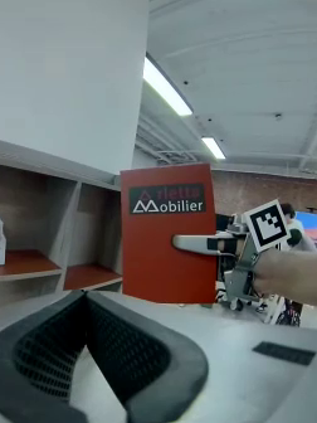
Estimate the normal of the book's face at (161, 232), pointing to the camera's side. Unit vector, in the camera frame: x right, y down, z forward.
x=0.07, y=-0.05, z=-1.00
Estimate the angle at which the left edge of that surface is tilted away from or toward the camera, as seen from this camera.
5 degrees toward
